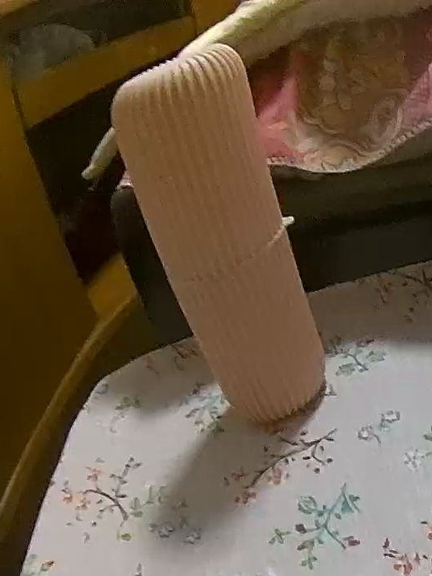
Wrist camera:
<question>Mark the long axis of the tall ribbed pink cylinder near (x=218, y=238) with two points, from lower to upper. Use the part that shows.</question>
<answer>(x=289, y=414) and (x=166, y=62)</answer>
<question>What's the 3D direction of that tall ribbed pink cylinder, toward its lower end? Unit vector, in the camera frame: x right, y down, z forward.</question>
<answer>(0.38, 0.82, 0.42)</answer>
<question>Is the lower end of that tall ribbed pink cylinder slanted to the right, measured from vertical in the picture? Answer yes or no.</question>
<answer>Yes.</answer>
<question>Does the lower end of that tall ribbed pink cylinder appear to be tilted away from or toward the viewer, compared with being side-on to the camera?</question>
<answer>Away.</answer>
